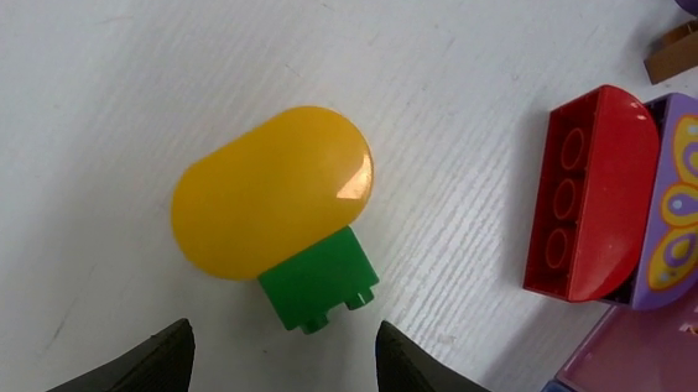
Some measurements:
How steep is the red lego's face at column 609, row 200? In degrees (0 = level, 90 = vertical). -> 1 degree.
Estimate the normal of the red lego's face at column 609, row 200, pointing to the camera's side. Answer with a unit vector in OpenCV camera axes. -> x=0.03, y=-0.08, z=-1.00
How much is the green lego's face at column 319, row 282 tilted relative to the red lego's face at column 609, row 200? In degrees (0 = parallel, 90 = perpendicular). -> 2 degrees.
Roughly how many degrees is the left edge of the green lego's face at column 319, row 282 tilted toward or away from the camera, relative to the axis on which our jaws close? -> 2 degrees away.
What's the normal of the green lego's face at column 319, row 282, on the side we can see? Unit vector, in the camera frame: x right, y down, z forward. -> x=0.07, y=-0.06, z=-1.00
